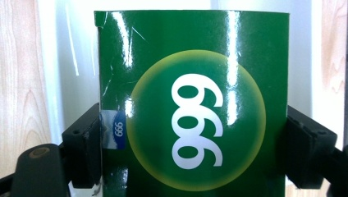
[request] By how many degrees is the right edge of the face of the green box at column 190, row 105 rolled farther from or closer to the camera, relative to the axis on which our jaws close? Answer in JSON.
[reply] {"direction": "farther", "degrees": 1}
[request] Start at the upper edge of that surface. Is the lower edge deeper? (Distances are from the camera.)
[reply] Yes
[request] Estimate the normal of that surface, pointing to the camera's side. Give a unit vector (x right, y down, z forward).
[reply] [0.02, 0.10, -0.99]
